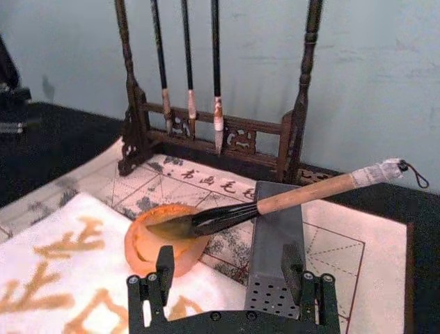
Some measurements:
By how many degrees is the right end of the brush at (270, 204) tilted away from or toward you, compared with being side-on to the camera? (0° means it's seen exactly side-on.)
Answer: toward by 27 degrees
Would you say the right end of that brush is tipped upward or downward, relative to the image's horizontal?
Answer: up
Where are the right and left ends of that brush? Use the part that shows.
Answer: (407, 165) and (149, 238)
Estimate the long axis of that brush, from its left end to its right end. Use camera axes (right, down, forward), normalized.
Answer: x=0.81, y=-0.32, z=-0.48
